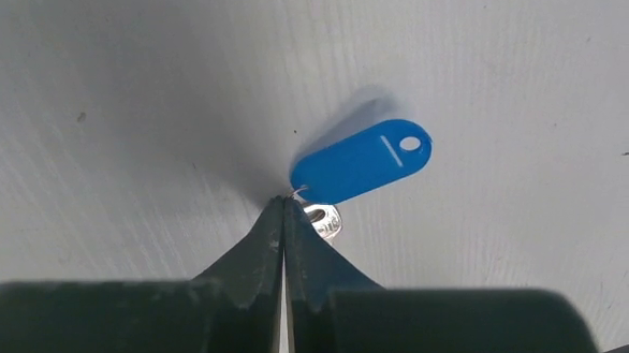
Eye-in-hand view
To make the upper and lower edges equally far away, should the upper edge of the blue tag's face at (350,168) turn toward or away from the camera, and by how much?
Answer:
turn it 28° away from the camera
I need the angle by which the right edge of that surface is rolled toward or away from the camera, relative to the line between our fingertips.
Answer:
4° away
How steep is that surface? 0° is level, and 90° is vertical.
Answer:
10°
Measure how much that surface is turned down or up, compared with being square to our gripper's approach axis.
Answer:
24° up
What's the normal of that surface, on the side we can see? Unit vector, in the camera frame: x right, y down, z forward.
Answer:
(0.13, 0.48, -0.87)
